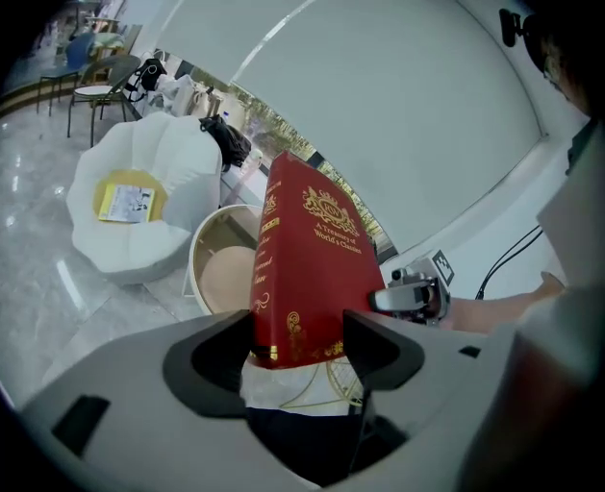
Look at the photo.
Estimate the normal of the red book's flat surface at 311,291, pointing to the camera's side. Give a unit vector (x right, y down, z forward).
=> (0.59, -0.42, -0.69)
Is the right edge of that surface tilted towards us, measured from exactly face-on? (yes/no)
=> No.
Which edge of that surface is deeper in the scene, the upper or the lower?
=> Upper.
